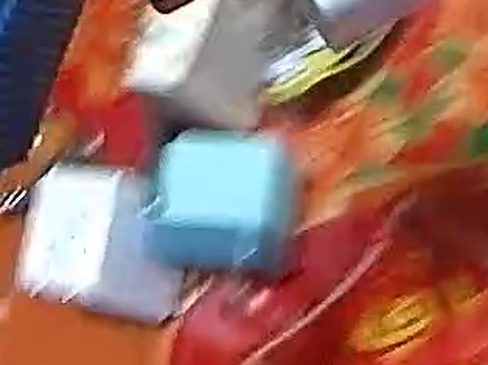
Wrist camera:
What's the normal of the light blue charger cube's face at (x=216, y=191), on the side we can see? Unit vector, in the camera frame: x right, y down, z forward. (-0.43, -0.33, -0.84)
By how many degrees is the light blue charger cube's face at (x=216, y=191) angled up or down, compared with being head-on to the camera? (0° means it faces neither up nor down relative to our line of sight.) 21 degrees up
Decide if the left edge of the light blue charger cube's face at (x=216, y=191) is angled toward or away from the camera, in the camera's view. away
